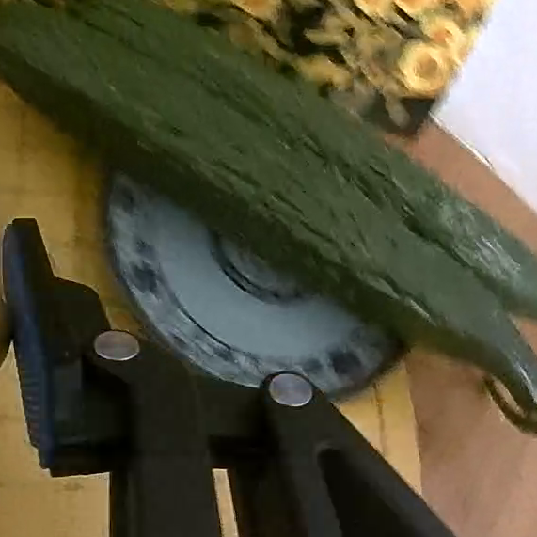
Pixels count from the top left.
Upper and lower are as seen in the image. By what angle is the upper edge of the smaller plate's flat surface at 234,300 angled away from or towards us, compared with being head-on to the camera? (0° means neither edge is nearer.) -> 27° away
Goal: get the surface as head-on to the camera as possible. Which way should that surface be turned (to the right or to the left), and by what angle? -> turn it 25° left
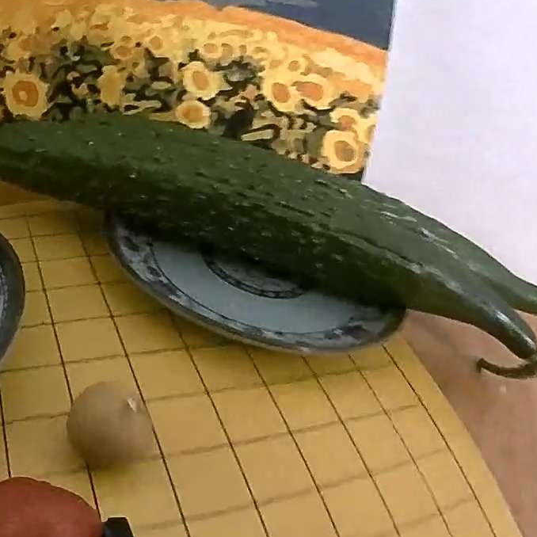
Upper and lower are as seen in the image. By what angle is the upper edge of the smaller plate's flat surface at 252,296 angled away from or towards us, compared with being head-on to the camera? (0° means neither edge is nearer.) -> 55° away
